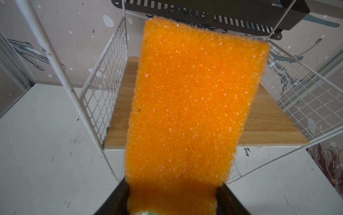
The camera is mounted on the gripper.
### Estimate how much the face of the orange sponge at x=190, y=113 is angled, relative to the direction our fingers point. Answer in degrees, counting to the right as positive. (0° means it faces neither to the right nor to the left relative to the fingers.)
-2

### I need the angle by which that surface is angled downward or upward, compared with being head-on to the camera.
13 deg down.

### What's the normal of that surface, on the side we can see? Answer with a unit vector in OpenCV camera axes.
(-0.01, 0.17, -0.98)

